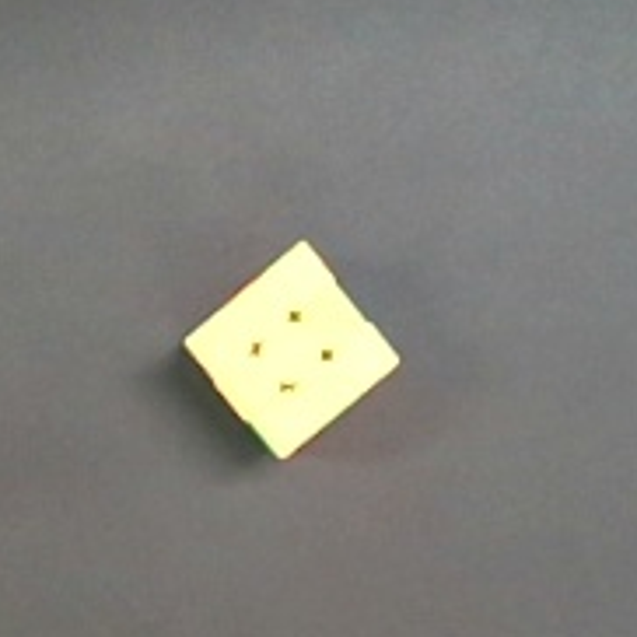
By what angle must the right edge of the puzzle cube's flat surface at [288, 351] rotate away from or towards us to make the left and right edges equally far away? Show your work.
Normal (right, down, forward): x=0.09, y=-0.03, z=-1.00
Result: turn it 4 degrees towards us
